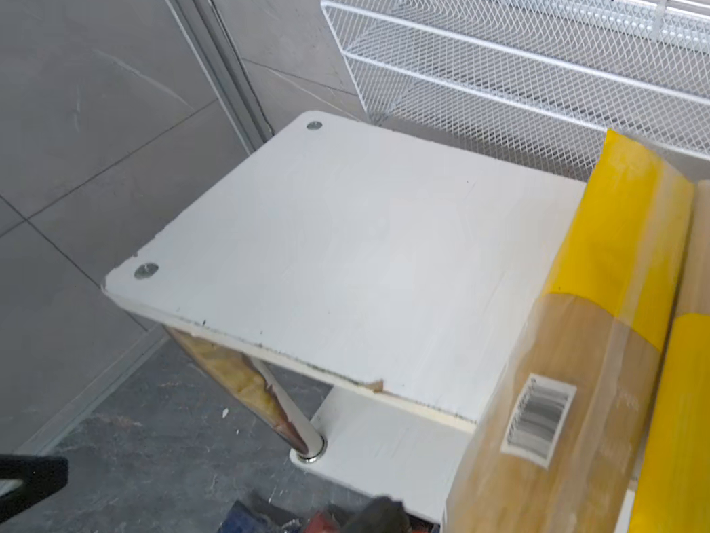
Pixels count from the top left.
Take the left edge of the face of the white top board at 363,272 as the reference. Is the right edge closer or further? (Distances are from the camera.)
Closer.
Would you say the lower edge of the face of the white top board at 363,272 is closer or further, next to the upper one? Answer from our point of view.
Closer.
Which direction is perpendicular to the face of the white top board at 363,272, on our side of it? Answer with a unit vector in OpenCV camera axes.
[-0.27, -0.64, -0.72]
